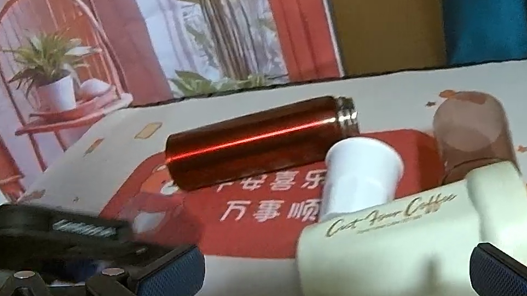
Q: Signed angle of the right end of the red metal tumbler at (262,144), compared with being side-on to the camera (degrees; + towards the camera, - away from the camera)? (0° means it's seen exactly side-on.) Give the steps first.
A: Ends: right (357,118); left (167,170)
Axis, left to right (right, down, forward): x=0.94, y=-0.25, z=-0.22
Result: 14
